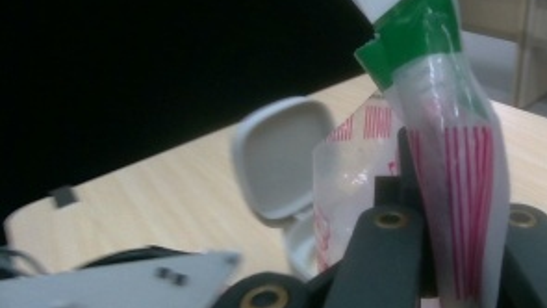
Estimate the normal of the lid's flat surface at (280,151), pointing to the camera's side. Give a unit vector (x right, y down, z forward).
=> (0.57, 0.37, -0.73)
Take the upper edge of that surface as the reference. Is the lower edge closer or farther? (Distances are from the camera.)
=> Farther.
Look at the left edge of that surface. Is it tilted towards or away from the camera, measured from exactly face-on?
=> Towards.
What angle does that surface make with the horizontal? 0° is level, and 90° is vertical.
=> 87°.
